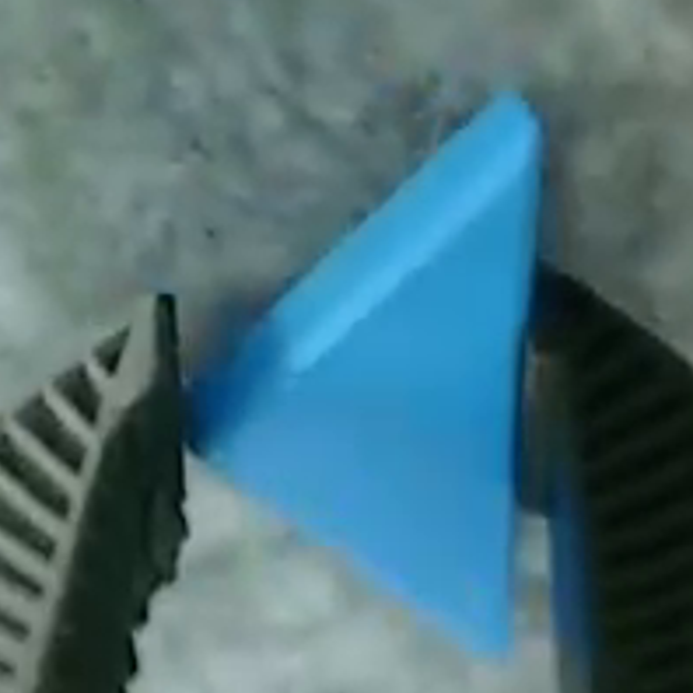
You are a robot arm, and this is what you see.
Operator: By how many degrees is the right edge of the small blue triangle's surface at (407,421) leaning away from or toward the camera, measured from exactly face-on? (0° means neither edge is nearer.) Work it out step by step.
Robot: Normal (right, down, forward): [0.06, 0.57, -0.82]
Result: away from the camera by 7°
